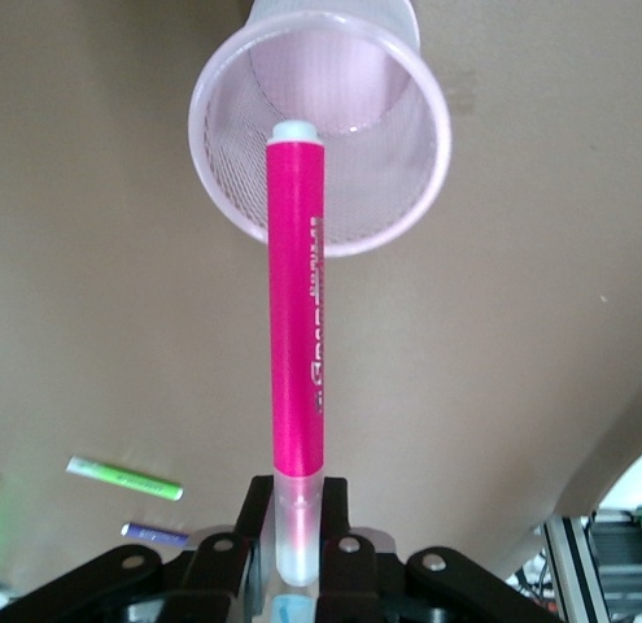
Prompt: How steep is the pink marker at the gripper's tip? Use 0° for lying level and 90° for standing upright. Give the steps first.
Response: Ends: upper (x=292, y=121); lower (x=299, y=586)
Axis, lower to upper (right, down, forward): [0.00, -0.97, -0.25]
Up: [-0.04, 0.72, -0.69]
Result: 32 degrees.

